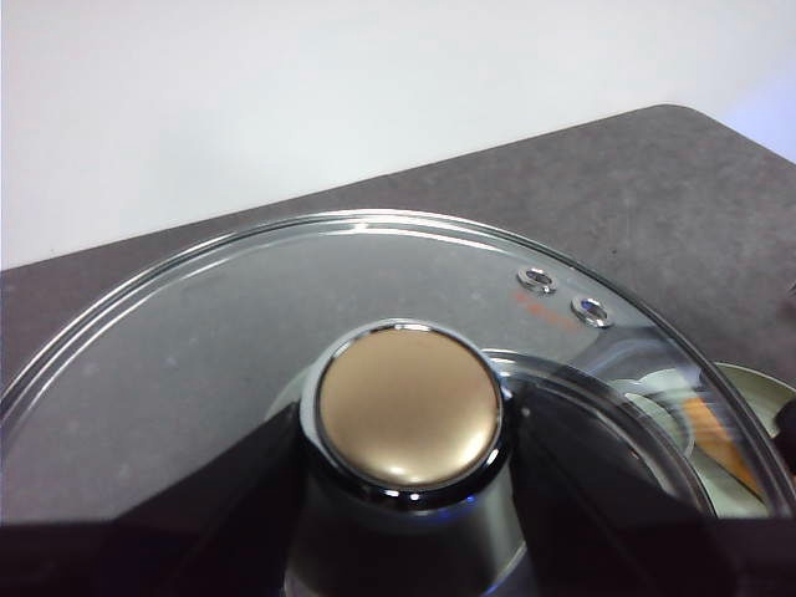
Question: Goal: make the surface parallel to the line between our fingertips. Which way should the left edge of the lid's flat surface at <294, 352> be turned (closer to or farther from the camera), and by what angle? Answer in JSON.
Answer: {"turn": "farther", "degrees": 4}

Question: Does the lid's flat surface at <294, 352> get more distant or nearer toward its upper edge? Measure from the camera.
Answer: More distant.

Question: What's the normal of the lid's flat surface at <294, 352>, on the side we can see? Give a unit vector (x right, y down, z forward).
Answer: [0.05, -0.64, -0.77]

